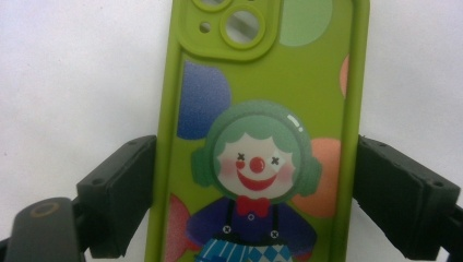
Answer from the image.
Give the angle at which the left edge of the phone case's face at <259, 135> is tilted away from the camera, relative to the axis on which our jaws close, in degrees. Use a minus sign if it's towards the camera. 2
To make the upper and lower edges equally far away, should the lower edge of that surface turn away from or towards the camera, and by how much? Turn it 2 degrees towards the camera
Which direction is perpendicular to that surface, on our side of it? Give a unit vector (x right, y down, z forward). x=-0.02, y=0.02, z=-1.00
